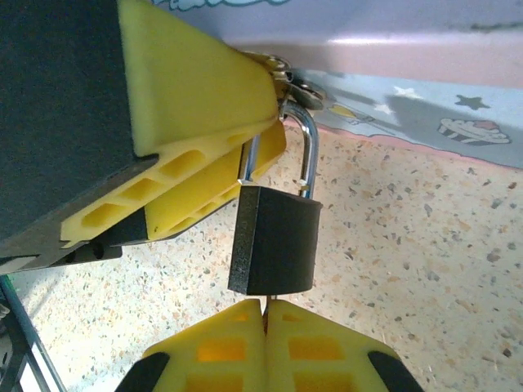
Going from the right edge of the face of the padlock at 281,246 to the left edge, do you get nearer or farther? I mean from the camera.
nearer
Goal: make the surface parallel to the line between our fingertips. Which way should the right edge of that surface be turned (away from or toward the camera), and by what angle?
turn it 40° toward the camera
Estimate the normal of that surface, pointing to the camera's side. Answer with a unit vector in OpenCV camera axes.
x=0.63, y=-0.01, z=-0.77
